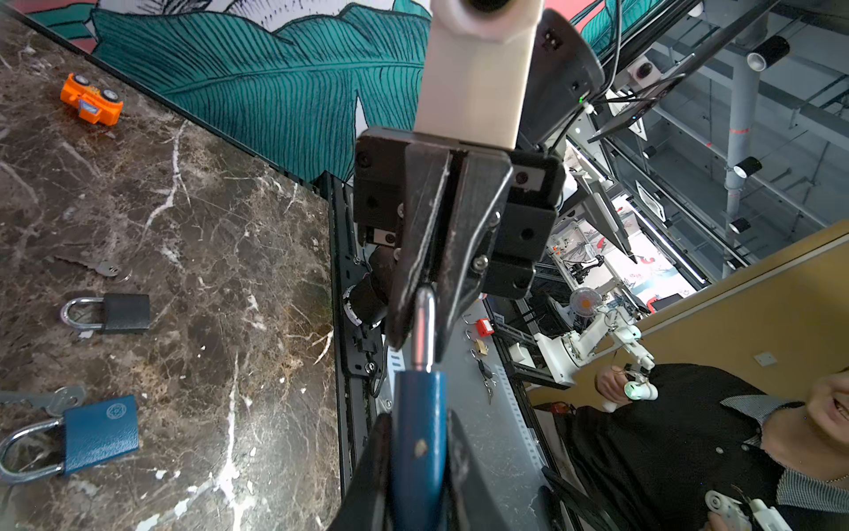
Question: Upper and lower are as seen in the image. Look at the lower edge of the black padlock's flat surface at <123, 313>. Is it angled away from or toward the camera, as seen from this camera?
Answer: Toward the camera

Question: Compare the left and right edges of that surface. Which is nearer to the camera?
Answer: The left edge

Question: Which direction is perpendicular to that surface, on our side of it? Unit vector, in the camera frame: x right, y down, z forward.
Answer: (0.71, -0.54, -0.46)

